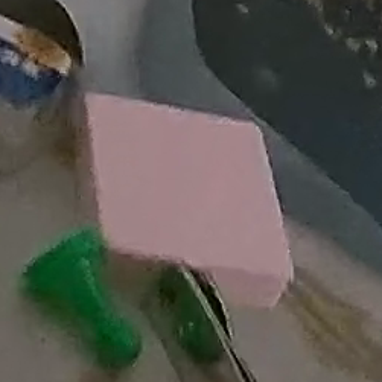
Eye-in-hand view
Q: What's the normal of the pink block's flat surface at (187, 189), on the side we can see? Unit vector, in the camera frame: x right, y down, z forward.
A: (0.42, -0.61, -0.68)
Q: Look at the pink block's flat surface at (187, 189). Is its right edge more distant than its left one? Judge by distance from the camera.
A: Yes.
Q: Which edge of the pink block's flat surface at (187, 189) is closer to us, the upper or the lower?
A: Lower.
